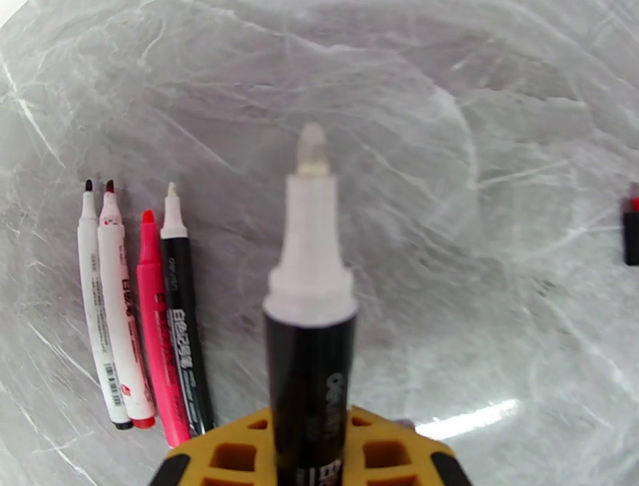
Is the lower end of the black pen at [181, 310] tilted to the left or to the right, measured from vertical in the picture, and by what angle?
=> right by 7°
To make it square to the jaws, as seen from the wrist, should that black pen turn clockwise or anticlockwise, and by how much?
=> turn it clockwise by 8°
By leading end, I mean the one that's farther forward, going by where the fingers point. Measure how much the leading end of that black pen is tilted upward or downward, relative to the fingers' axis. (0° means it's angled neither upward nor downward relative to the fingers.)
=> up by 59°
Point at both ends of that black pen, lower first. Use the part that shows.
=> [205, 434] and [172, 182]
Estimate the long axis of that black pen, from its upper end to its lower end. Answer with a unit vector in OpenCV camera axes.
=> (0.11, 0.99, -0.08)
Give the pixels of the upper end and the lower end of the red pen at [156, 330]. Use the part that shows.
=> [147, 210] and [180, 446]
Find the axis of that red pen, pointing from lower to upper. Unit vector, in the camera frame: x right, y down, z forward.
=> (-0.10, -0.99, 0.08)
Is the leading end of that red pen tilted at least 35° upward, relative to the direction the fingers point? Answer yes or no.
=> yes
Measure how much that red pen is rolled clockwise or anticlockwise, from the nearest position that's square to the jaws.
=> anticlockwise by 7°
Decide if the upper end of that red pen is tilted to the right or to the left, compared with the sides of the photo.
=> left
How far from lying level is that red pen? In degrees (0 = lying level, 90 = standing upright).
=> 2°
